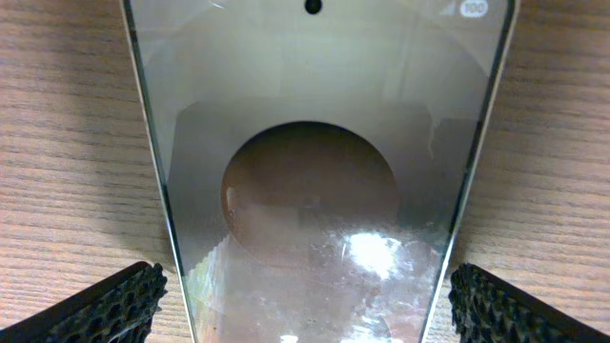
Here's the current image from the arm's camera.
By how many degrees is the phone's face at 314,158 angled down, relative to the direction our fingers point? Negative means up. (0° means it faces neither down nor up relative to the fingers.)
0
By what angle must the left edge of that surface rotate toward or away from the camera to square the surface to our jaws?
Turn it toward the camera by 2°
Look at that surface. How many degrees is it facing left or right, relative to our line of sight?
Left by 1°
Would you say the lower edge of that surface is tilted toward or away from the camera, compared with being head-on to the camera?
Away from the camera
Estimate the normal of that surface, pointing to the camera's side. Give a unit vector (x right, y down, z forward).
x=-0.04, y=0.44, z=-0.90
